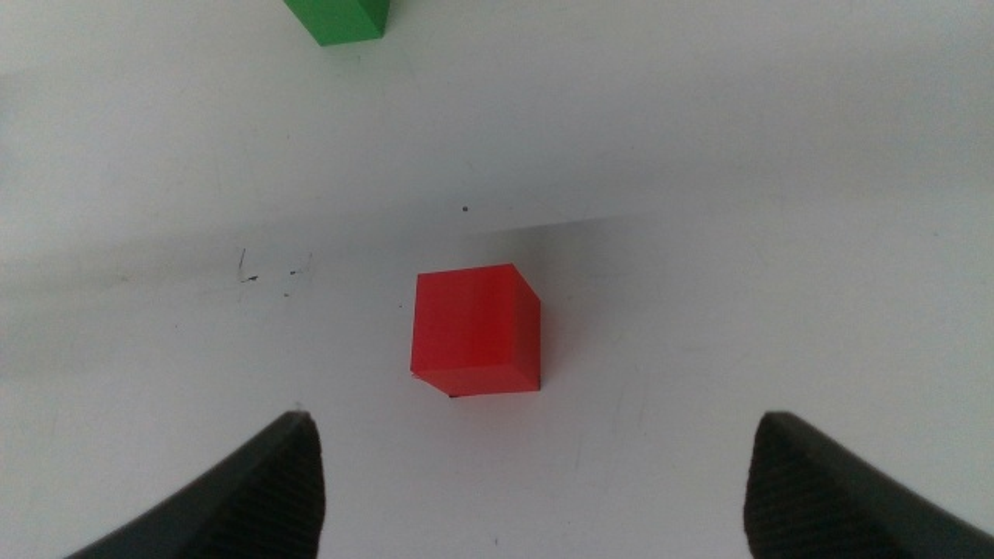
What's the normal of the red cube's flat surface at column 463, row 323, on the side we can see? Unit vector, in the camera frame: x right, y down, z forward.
x=-0.28, y=-0.24, z=-0.93
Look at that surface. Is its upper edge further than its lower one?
Yes
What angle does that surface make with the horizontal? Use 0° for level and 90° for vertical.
7°
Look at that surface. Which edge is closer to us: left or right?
Right
